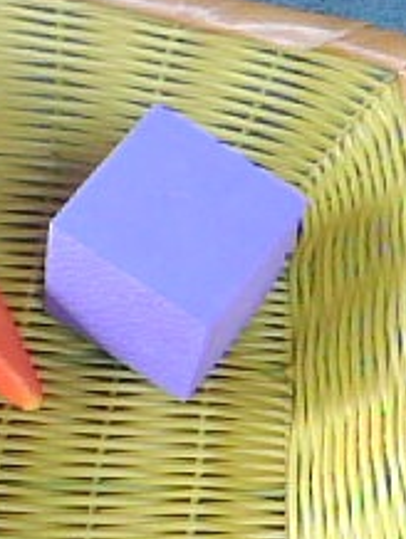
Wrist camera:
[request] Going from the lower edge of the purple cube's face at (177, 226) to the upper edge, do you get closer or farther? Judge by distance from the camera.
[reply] farther
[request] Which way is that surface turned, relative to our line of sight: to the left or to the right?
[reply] right
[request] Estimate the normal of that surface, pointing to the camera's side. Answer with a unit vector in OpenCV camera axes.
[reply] [0.16, -0.48, -0.86]
